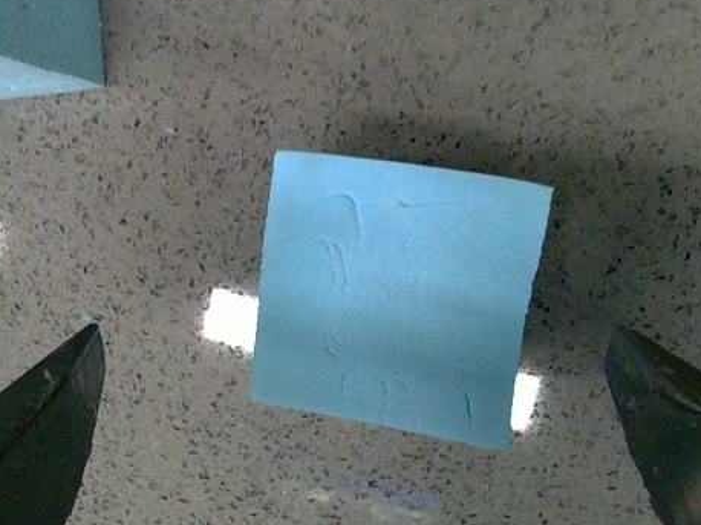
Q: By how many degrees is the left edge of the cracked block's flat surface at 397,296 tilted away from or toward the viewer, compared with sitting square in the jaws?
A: 13° away from the viewer.
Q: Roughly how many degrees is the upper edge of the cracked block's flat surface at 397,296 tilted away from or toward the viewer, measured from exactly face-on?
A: 12° toward the viewer.
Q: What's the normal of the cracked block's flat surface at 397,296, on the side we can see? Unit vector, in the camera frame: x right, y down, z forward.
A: (-0.14, 0.15, -0.98)
